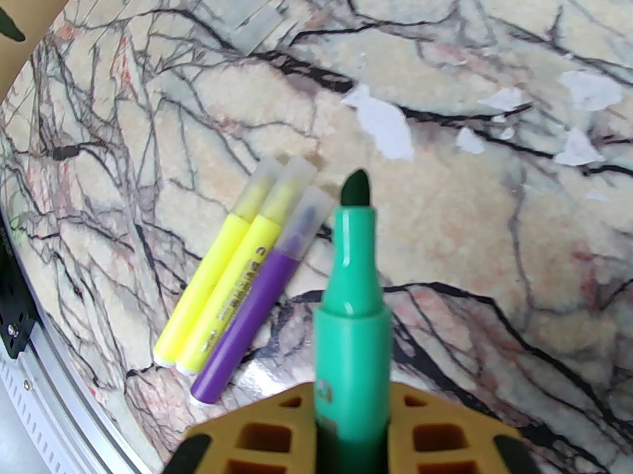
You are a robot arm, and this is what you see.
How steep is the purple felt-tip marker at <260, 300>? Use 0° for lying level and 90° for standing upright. 2°
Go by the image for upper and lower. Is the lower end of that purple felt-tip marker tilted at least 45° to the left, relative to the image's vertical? nope
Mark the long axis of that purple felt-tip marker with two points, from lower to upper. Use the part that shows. <199, 405> and <324, 192>
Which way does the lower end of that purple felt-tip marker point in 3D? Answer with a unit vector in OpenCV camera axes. [-0.51, 0.86, -0.03]
